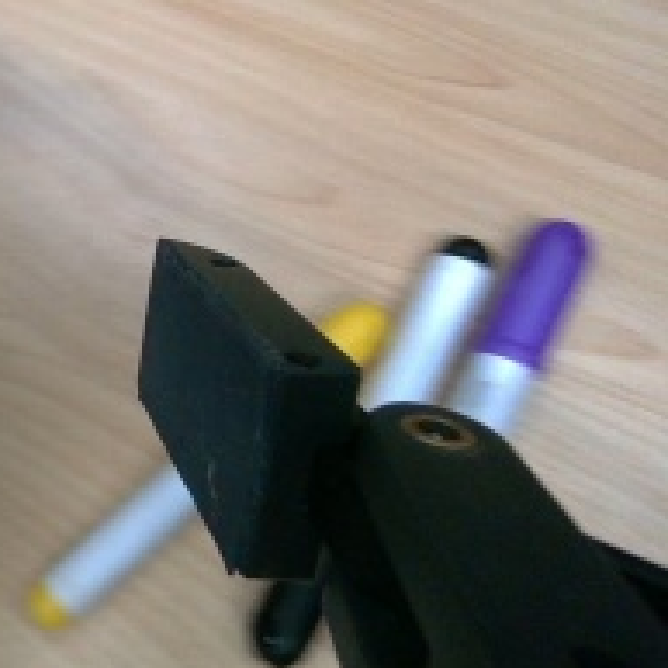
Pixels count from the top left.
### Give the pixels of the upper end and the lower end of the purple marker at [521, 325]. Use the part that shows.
[568, 223] and [476, 423]

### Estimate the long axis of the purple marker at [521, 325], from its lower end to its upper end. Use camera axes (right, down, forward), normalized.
(0.40, -0.87, 0.30)

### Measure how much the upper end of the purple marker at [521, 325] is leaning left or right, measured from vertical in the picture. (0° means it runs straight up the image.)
25° right

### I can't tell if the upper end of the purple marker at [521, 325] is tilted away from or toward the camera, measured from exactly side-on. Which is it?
Away

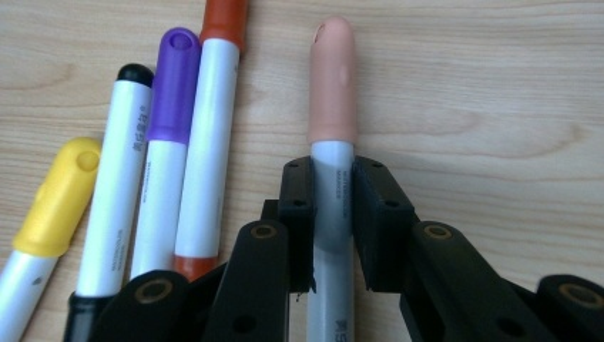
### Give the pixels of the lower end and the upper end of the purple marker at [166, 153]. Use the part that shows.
[153, 278] and [180, 27]

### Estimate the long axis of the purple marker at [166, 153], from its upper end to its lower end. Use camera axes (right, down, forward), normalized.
(-0.06, 0.99, -0.11)

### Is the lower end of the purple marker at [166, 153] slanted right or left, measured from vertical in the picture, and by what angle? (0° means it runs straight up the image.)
6° left

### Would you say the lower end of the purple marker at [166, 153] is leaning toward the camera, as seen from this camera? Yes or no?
Yes

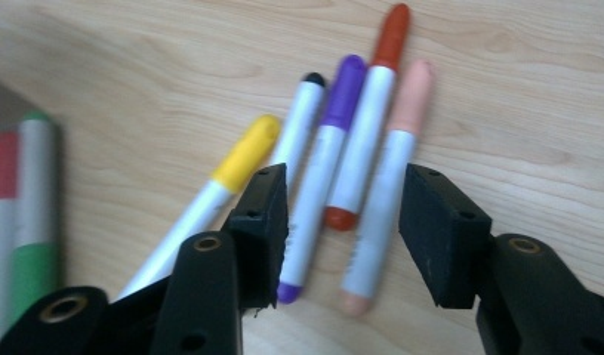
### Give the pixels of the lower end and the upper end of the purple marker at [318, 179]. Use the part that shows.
[282, 302] and [355, 55]

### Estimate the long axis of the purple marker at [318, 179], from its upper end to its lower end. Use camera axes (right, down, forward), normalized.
(-0.29, 0.93, -0.23)

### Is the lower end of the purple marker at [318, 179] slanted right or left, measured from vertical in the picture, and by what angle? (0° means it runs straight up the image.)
16° left

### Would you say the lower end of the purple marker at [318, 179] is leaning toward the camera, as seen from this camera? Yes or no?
Yes

